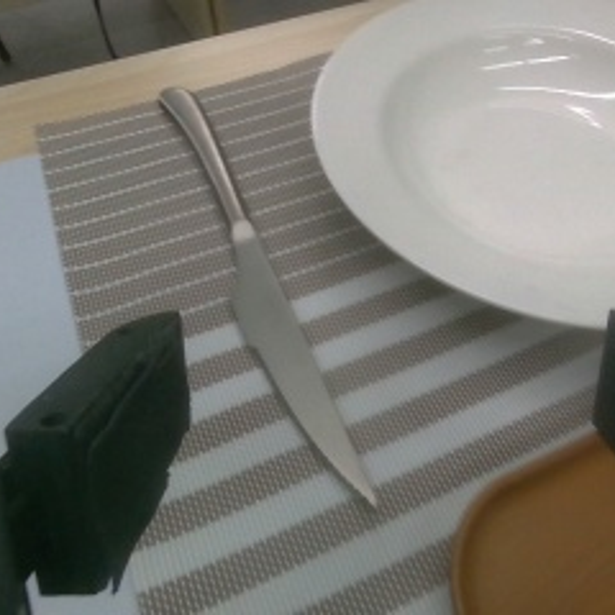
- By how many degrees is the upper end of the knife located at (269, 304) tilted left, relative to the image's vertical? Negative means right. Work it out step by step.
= Ends: upper (180, 84); lower (354, 516)
Result: 22
